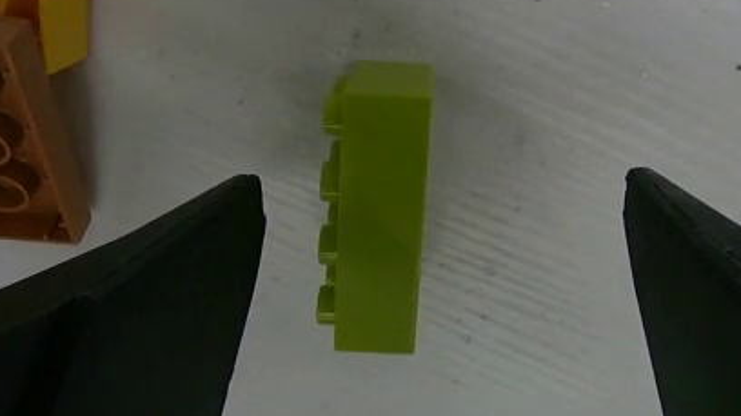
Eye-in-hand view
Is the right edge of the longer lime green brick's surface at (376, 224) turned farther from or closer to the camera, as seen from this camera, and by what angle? Closer to the camera by 4 degrees.
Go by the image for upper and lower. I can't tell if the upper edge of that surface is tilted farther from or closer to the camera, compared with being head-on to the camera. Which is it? Closer to the camera.
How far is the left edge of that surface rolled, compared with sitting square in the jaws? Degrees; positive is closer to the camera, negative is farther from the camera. 3
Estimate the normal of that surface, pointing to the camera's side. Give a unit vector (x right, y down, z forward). (-0.07, 0.42, -0.91)
